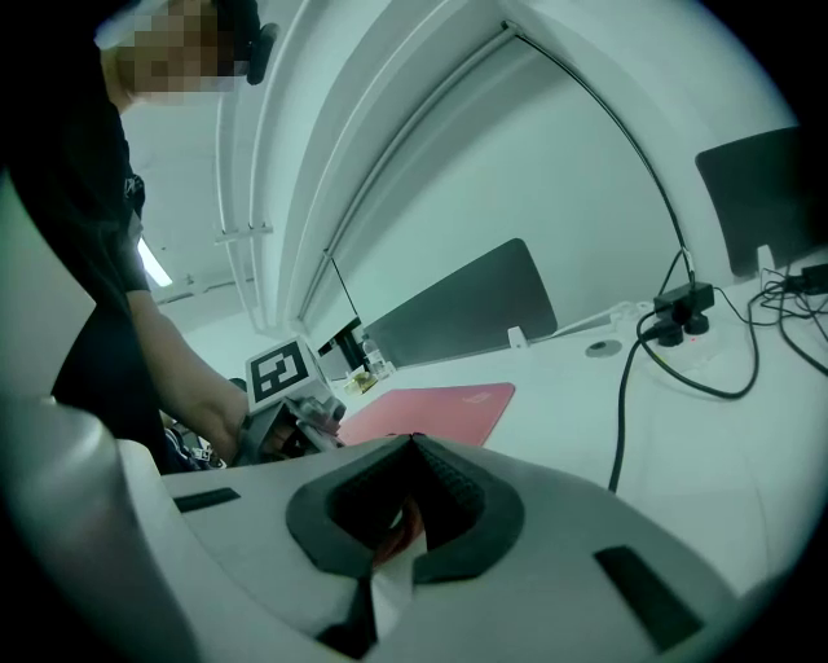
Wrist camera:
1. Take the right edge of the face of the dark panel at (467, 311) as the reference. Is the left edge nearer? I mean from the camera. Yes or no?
No.
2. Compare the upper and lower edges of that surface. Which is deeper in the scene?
Lower.
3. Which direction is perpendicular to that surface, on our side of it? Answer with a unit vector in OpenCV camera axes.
x=-0.65, y=0.38, z=-0.66
